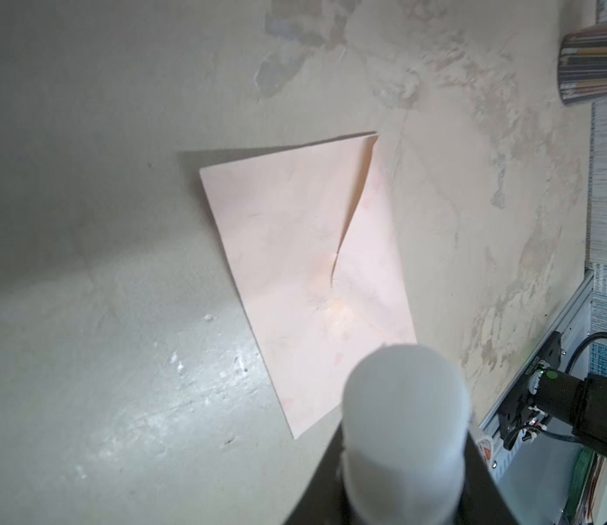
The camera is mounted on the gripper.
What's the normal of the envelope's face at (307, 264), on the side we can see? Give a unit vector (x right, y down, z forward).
x=0.42, y=0.18, z=-0.89
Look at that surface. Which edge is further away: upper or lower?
lower
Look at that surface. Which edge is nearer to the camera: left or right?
left
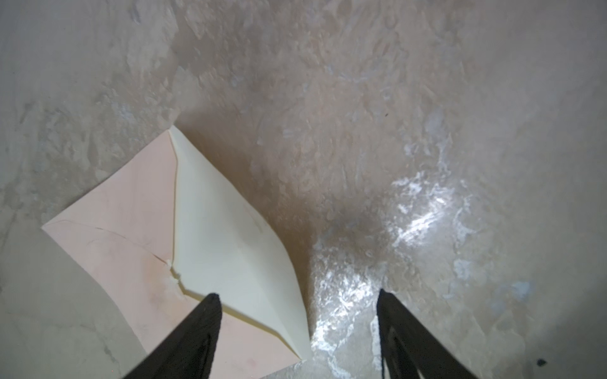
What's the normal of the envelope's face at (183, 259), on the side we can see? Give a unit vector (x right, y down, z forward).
x=-0.18, y=0.14, z=-0.97
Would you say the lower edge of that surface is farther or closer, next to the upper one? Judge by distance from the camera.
farther
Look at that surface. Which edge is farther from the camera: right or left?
left
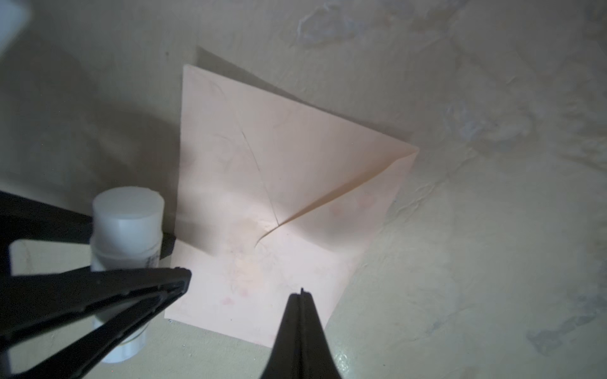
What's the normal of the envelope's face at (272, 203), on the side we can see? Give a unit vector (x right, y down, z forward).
x=-0.01, y=0.38, z=-0.93
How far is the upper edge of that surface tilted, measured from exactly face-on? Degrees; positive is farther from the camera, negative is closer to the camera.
-26
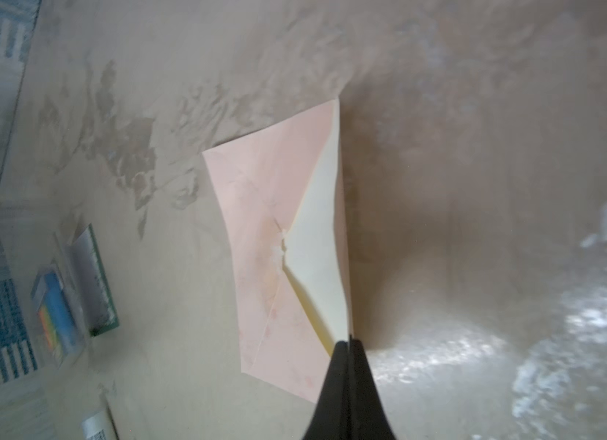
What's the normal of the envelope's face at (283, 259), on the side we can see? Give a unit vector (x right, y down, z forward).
x=-0.64, y=0.11, z=-0.76
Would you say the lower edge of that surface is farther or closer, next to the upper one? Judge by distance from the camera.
farther
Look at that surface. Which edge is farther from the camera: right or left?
left
